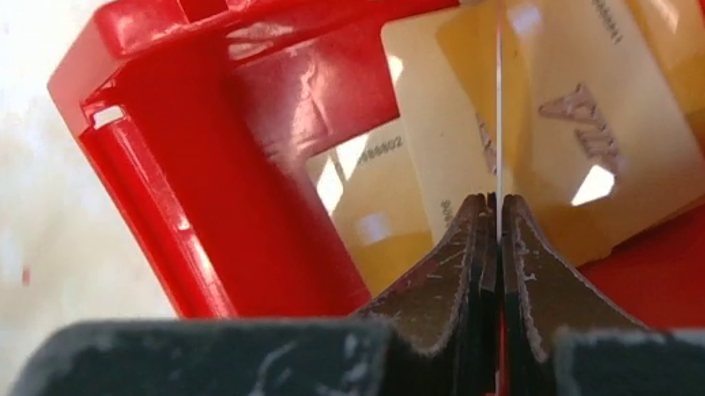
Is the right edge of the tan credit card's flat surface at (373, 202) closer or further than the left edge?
Closer.
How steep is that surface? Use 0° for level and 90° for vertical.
10 degrees.
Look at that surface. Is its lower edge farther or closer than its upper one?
Farther.
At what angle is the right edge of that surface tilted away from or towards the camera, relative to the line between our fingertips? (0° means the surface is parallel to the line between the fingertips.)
1 degree towards the camera.
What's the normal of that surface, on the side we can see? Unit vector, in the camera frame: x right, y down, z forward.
x=-0.27, y=0.24, z=-0.93
